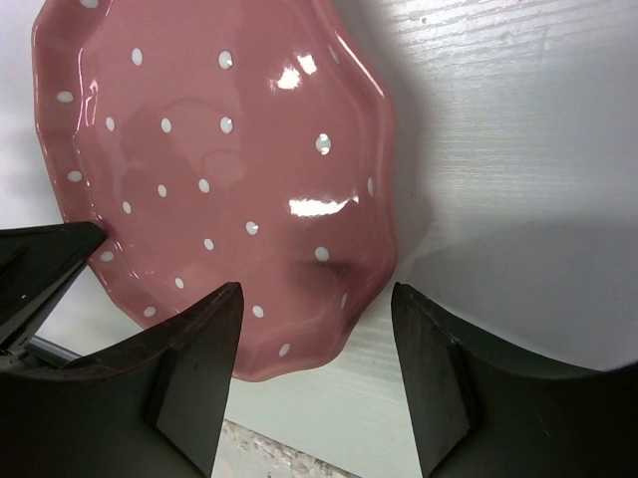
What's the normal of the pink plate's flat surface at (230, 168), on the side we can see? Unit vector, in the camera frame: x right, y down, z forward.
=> [-0.48, 0.32, -0.82]
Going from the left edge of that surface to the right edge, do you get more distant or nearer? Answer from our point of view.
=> nearer
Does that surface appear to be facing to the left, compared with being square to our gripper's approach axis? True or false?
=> true
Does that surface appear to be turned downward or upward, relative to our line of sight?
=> downward
